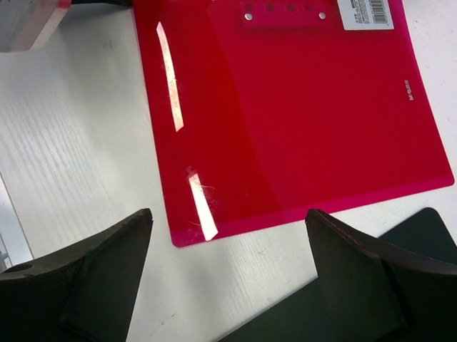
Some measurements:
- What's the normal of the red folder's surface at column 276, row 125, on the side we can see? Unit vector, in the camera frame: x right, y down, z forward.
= x=0.21, y=-0.23, z=-0.95
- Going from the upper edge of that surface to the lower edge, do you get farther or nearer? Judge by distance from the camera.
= nearer
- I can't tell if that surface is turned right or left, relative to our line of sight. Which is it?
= right
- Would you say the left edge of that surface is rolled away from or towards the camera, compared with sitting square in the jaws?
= towards the camera
